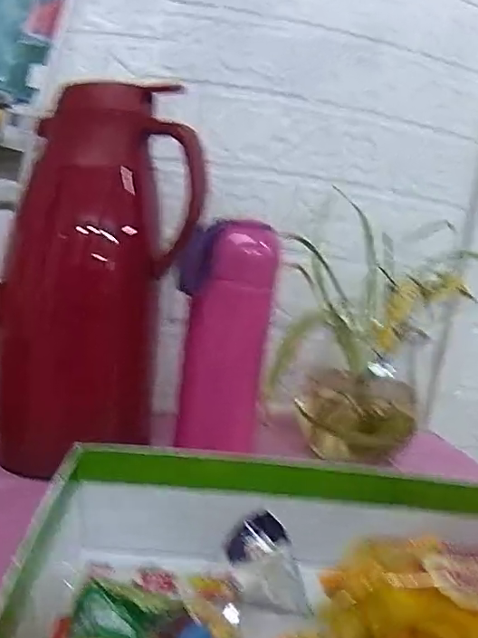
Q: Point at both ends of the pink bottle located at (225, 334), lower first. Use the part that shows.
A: (217, 452) and (237, 218)
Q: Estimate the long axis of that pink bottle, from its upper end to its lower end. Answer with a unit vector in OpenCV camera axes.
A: x=-0.08, y=0.98, z=0.17
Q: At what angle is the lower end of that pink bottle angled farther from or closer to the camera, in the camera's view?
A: 12° farther
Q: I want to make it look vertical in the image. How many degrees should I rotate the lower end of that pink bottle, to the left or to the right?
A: turn it 5° right
